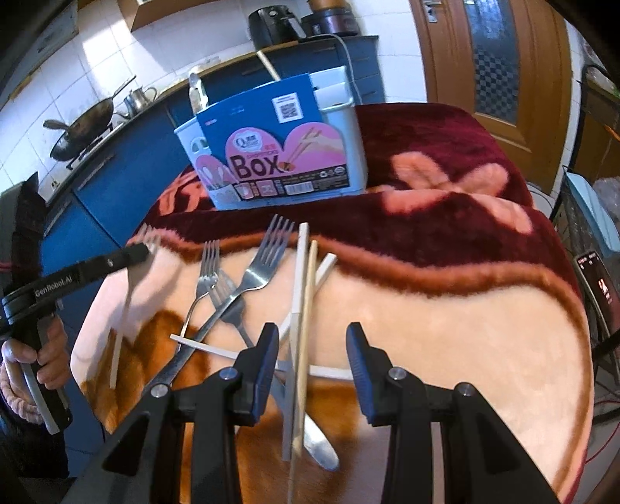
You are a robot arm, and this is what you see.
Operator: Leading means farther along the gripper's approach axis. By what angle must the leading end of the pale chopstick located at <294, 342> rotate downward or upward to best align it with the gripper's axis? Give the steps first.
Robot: Ends: upper <305, 222>; lower <285, 461>
Axis, lower to upper (right, down, forward): (0.05, -0.70, 0.71)
Fingers: (0.00, -0.19, 0.98)
Result: Turn it down by 34°
